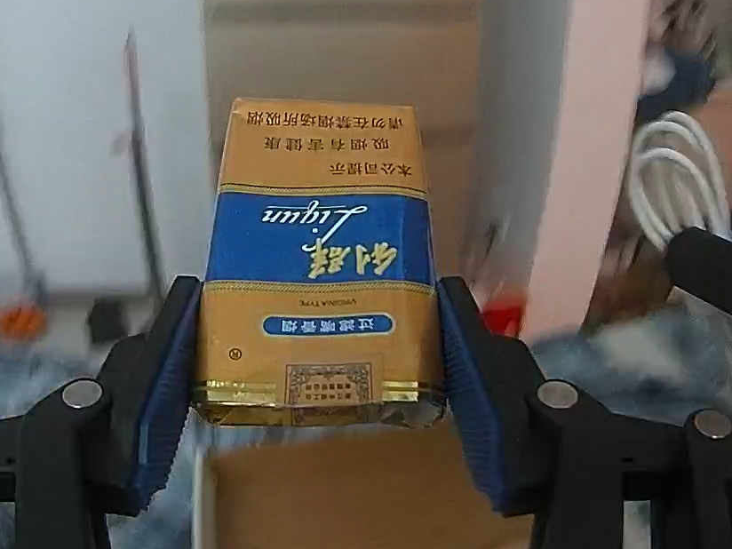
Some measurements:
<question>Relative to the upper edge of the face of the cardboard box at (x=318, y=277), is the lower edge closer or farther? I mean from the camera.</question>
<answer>closer</answer>
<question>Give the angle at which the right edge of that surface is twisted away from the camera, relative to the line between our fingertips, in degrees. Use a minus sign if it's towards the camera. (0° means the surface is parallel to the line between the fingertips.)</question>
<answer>2</answer>
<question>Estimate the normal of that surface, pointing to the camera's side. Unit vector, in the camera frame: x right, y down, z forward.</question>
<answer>(0.13, -0.49, -0.86)</answer>
